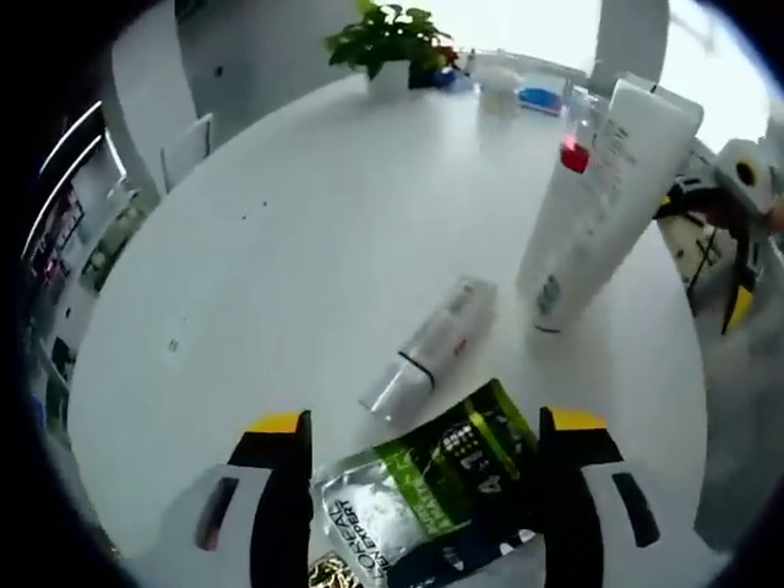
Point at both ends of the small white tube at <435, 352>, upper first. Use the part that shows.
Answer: <489, 281> and <377, 420>
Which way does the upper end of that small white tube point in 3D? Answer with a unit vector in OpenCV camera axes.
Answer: (0.66, -0.68, 0.34)
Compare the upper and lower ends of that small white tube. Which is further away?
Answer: Upper
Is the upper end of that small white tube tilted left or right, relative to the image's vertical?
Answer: Right
